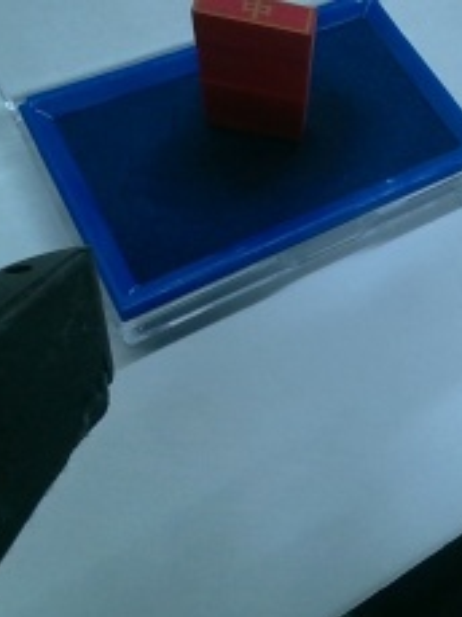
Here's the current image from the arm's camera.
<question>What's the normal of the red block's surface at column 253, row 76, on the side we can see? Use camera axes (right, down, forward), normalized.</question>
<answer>[-0.20, 0.90, -0.38]</answer>
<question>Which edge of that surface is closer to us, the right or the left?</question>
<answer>the right edge</answer>
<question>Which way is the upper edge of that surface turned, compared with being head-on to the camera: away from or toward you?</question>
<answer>toward me</answer>
